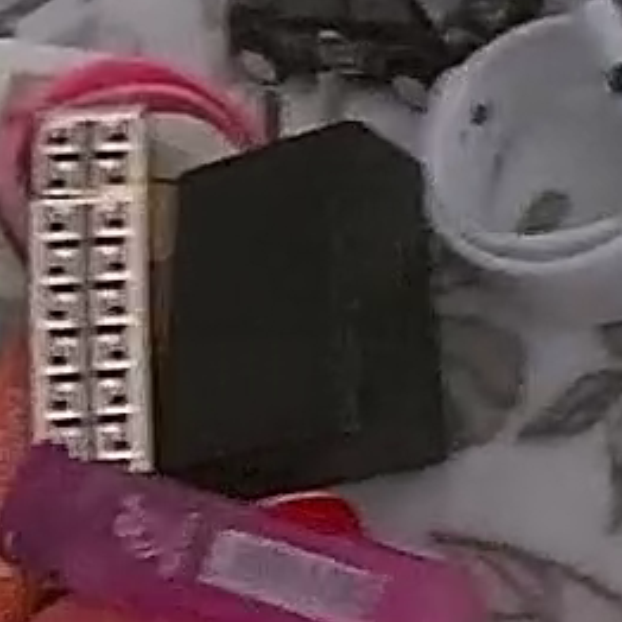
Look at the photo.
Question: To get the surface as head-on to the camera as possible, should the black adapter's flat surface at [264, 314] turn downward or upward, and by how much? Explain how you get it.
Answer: Normal (right, down, forward): x=-0.51, y=-0.29, z=-0.81
Result: Turn it 20° down

